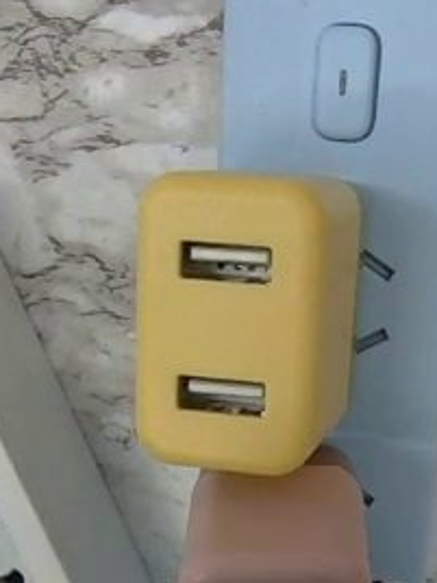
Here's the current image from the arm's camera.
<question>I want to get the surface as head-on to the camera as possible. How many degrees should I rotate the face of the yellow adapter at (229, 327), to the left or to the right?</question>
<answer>turn it 14° to the right</answer>
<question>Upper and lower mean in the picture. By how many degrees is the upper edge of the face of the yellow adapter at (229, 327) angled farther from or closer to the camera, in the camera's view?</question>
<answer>8° closer to the camera</answer>
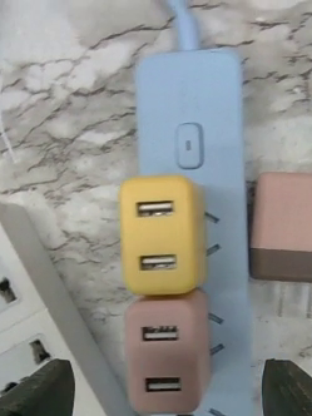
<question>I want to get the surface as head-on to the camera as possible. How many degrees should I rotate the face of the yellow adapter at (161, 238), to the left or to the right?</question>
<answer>turn it 10° to the right</answer>
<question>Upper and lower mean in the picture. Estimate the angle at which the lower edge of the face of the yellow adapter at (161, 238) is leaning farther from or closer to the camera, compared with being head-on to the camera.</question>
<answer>0°</answer>
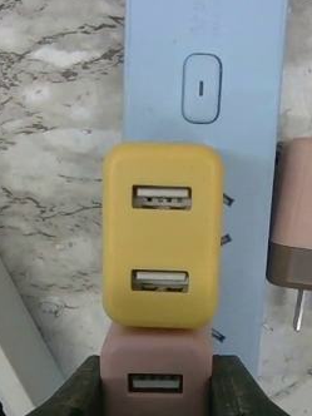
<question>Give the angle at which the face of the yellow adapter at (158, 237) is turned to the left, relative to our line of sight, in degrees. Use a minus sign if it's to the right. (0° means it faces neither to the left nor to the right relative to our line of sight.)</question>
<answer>4</answer>
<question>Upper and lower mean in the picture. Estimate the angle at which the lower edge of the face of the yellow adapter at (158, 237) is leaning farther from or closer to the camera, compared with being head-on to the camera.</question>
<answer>8° farther from the camera</answer>
